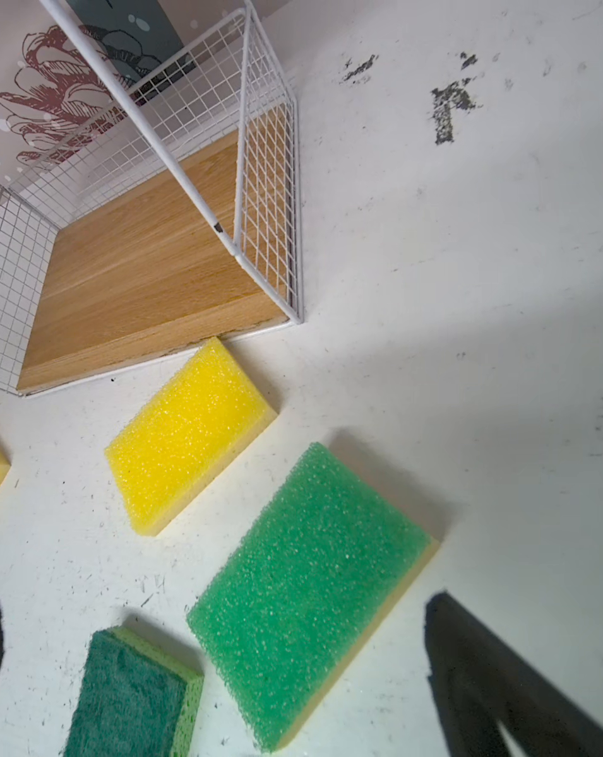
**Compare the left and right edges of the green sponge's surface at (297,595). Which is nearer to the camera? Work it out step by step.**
Normal (right, down, forward): x=-0.40, y=-0.36, z=-0.84
Result: Right.

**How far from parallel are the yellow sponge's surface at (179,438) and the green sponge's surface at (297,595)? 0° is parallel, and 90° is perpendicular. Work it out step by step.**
Normal (right, down, forward): x=-0.36, y=-0.34, z=-0.87
Other normal: x=-0.40, y=-0.36, z=-0.84
Result: 3°.

